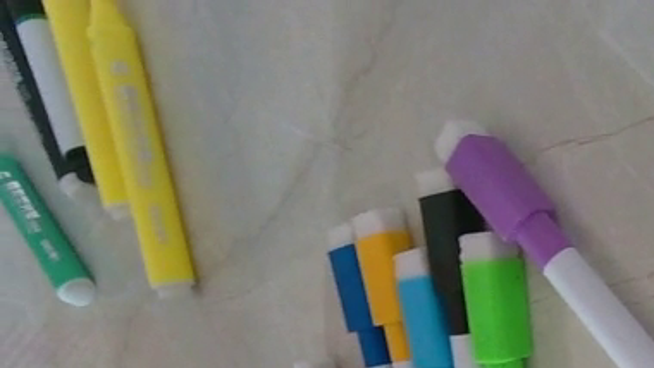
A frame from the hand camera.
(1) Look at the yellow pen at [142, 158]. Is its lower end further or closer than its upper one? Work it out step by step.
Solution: Ends: lower [174, 293]; upper [102, 0]
Axis, upper to lower (right, down, forward): (0.16, 0.96, -0.23)
Result: closer
